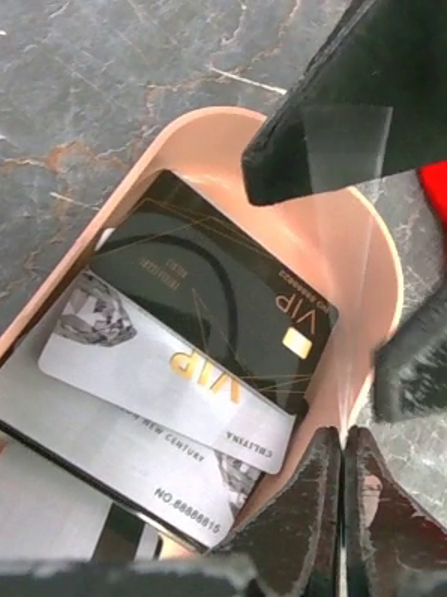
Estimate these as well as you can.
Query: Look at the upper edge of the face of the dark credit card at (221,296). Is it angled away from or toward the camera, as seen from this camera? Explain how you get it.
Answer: Normal (right, down, forward): x=0.46, y=-0.35, z=-0.82
Result: away
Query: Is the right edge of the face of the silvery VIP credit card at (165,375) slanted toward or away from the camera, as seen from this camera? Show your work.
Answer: Normal (right, down, forward): x=0.43, y=-0.30, z=-0.85
Result: away
